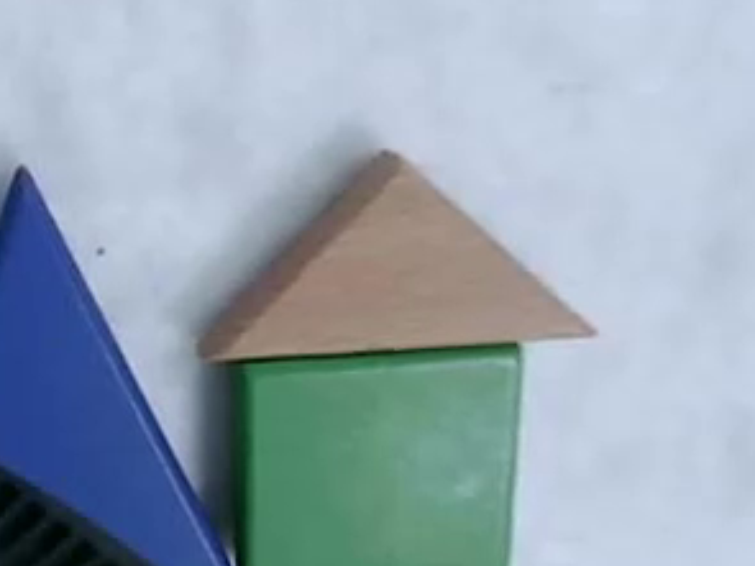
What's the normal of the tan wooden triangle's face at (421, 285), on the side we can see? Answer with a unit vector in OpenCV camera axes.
[0.28, 0.26, -0.92]
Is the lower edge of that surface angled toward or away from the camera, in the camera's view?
away
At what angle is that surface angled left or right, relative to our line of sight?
right by 19 deg
